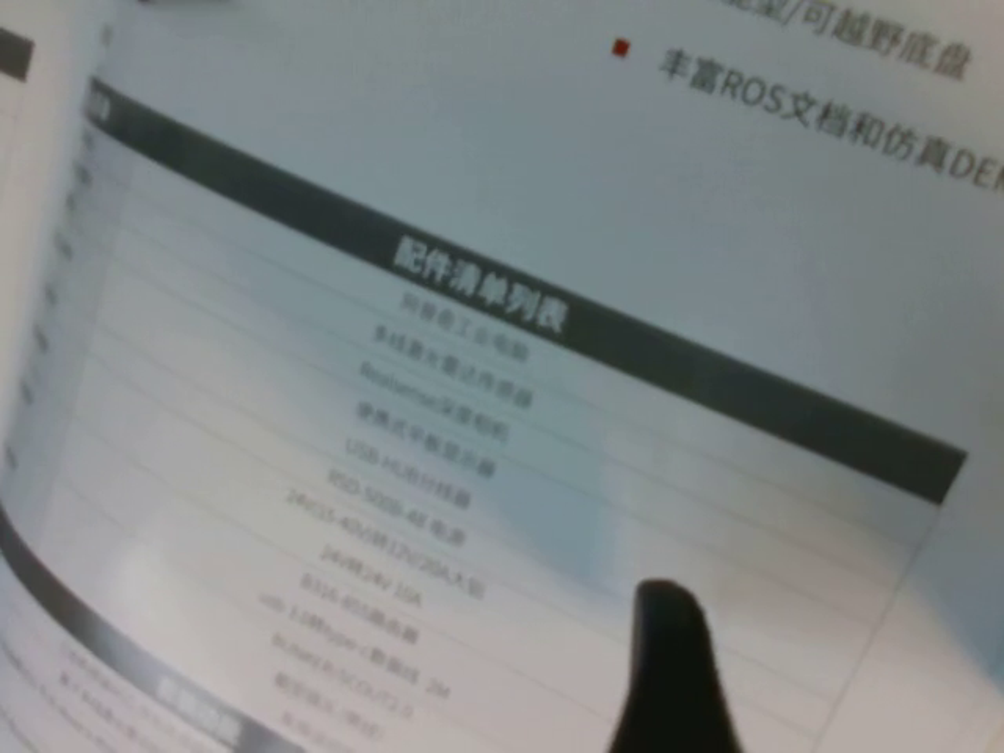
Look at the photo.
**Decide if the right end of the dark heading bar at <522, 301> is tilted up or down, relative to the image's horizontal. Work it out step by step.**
Ends: right <953, 481>; left <83, 117>
Result: Down.

